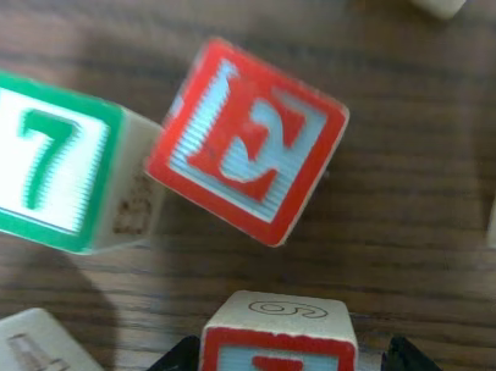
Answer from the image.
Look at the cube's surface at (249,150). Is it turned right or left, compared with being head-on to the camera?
left
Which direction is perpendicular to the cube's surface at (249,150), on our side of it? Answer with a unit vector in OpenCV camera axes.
(-0.16, -0.05, -0.99)
